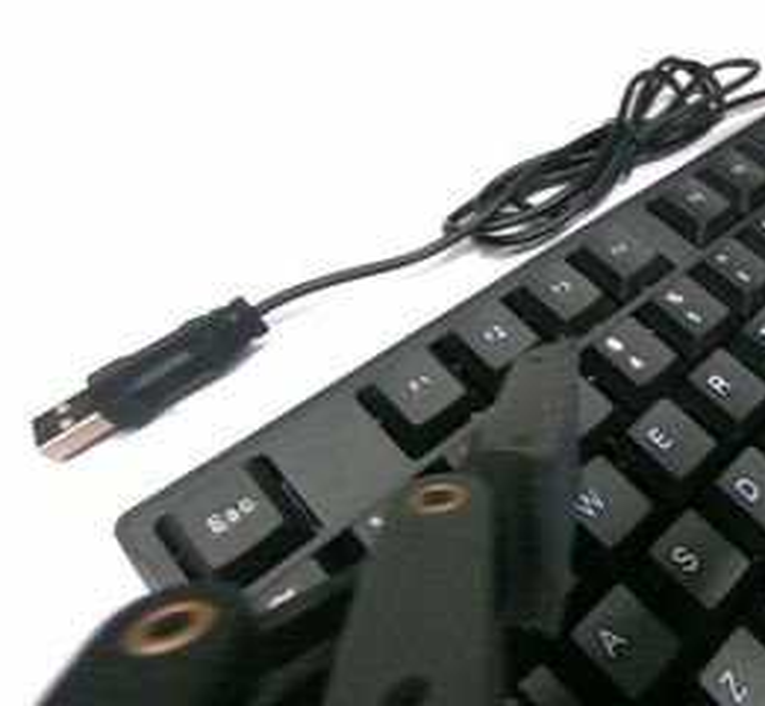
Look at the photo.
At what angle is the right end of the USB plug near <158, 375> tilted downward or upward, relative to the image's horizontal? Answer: 31 deg up
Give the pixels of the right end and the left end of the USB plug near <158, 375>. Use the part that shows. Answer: <257, 314> and <38, 448>
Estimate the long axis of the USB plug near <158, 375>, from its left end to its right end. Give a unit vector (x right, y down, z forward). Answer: x=0.79, y=-0.59, z=0.14
